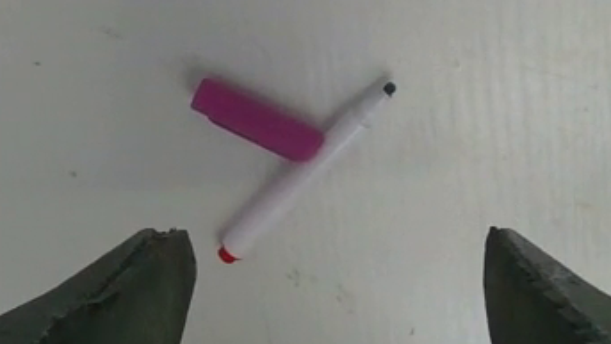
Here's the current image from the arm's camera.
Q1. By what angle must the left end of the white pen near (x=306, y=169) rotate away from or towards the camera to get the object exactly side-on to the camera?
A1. turn it 26 degrees towards the camera

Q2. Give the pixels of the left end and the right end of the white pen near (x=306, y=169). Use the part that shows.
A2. (x=219, y=256) and (x=393, y=83)

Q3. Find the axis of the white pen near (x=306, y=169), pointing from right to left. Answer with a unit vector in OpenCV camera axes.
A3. x=-0.64, y=0.64, z=0.43

